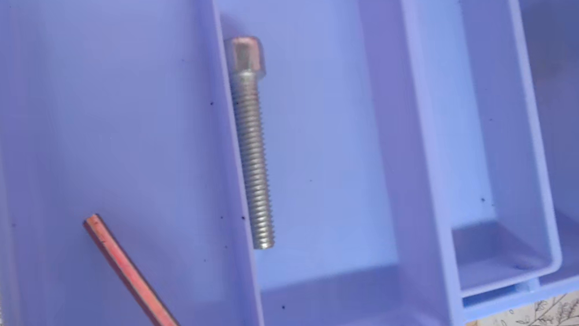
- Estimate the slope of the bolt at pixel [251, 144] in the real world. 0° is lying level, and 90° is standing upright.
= 3 degrees.
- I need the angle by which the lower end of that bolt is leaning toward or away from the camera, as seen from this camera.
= Toward the camera by 5 degrees.
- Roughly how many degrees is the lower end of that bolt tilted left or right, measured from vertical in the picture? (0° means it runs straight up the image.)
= Right by 6 degrees.
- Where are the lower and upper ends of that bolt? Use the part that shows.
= [262, 249] and [240, 36]
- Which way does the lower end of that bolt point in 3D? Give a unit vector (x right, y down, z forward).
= (0.11, 0.99, -0.02)
